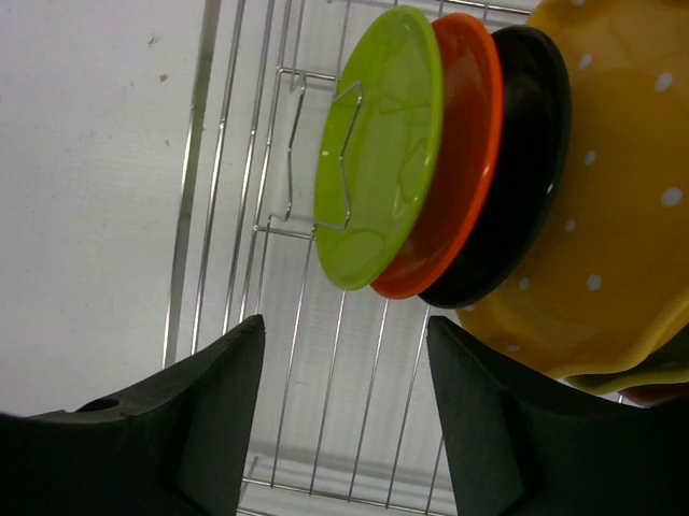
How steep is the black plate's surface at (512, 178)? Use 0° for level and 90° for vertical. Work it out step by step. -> Normal (right, down, forward): [-0.88, -0.12, -0.46]
Up: [-0.06, 0.11, -0.99]
Result: 61 deg
